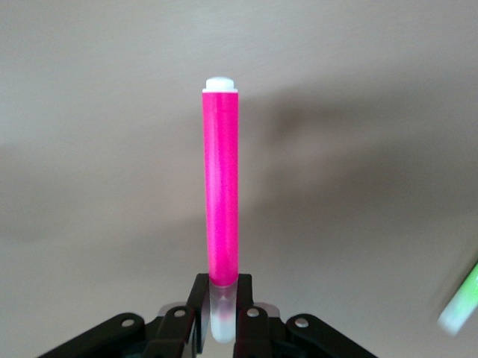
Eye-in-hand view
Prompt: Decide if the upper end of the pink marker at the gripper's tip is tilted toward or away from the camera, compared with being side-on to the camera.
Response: Toward the camera.

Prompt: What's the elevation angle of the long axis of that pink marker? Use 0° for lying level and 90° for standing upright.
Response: 9 degrees.

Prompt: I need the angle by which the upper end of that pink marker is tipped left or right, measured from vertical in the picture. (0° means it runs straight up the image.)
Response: 1 degree left.

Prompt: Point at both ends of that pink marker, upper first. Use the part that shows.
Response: (220, 78) and (222, 286)

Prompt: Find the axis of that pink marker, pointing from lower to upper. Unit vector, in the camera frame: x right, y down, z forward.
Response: [0.00, -0.98, -0.22]

